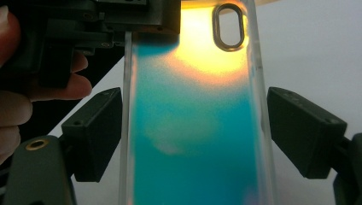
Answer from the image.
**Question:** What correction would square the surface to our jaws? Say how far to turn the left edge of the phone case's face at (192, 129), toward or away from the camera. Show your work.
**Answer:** Normal (right, down, forward): x=-0.02, y=-0.28, z=-0.96
Line between the fingertips: x=1.00, y=0.01, z=0.01
Result: Turn it toward the camera by 1°

